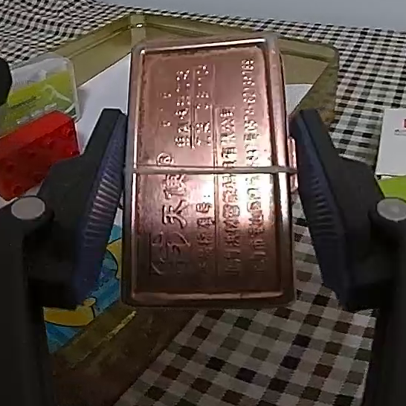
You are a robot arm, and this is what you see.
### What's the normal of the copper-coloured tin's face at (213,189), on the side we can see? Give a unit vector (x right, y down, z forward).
(-0.08, -0.21, -0.97)

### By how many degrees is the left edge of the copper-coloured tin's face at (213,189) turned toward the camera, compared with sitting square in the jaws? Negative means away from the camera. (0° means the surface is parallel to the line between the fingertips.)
-5

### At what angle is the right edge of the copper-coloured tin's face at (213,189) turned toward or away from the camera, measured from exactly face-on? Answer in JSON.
{"direction": "toward", "degrees": 4}

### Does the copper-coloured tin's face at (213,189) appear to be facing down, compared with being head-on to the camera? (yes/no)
no

